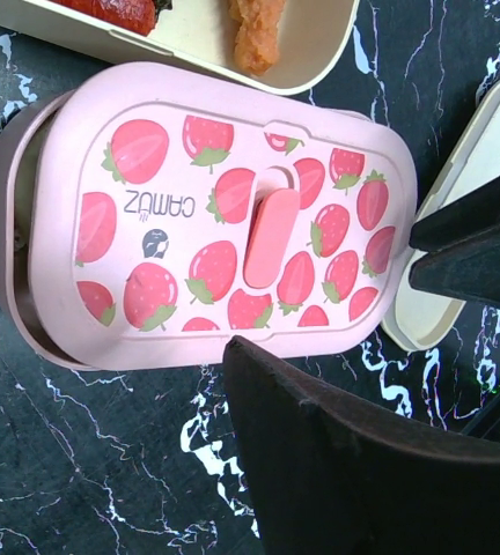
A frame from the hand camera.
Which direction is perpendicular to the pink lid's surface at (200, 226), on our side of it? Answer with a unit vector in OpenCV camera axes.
[0.67, 0.22, -0.71]
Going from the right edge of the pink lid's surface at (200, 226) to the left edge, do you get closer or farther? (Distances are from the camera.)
Closer
